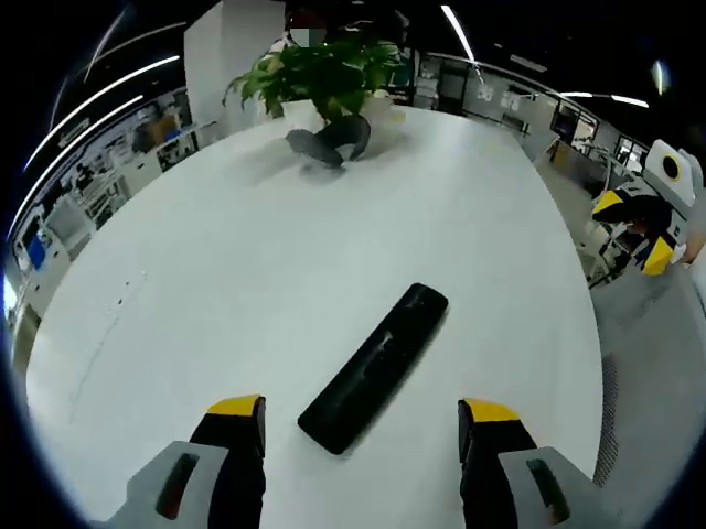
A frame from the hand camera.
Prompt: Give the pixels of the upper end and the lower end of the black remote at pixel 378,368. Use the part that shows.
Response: 435,290 and 315,440

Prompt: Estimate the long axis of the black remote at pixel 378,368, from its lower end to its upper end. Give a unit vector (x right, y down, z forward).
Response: x=0.64, y=-0.58, z=0.51

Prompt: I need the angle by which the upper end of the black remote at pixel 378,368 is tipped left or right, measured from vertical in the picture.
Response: right by 39 degrees

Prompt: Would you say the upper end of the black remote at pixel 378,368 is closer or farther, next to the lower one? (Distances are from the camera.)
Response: farther

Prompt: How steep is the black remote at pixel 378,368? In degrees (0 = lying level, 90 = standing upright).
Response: 1 degree

